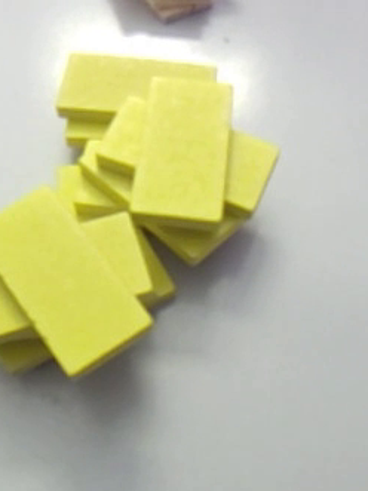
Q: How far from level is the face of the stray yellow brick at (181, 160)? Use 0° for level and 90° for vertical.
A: 2°
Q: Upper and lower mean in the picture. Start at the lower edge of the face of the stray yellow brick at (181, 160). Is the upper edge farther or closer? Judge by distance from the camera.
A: Farther
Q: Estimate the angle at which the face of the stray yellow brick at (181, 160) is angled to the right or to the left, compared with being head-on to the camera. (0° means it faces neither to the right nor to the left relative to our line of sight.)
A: To the right by 2°
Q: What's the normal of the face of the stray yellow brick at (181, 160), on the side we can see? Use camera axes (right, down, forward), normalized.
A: x=0.03, y=-0.45, z=-0.89
